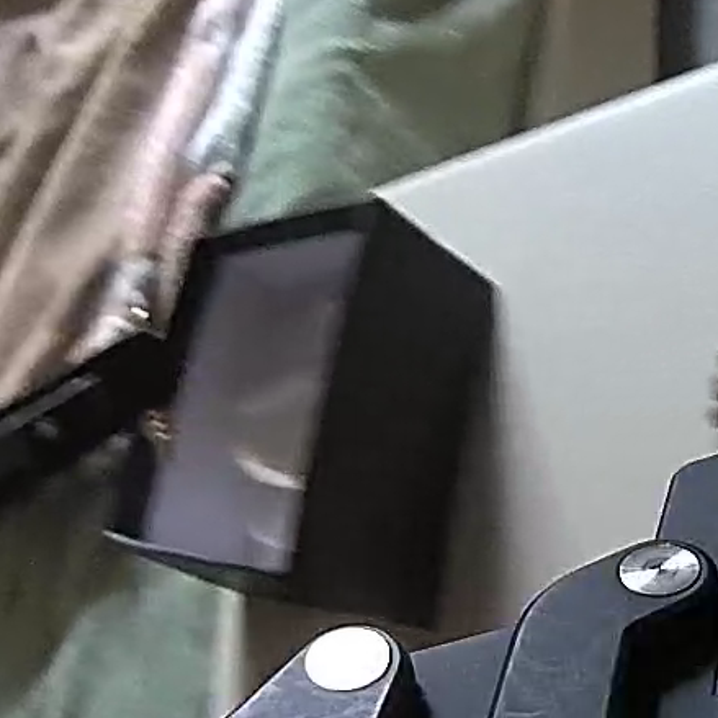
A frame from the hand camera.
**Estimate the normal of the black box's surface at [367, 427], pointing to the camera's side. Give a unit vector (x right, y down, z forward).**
(0.67, -0.06, -0.74)

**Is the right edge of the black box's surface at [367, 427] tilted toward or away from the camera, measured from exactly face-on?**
away

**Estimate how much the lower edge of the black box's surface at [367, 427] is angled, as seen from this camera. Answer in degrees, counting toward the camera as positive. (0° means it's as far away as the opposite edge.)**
1

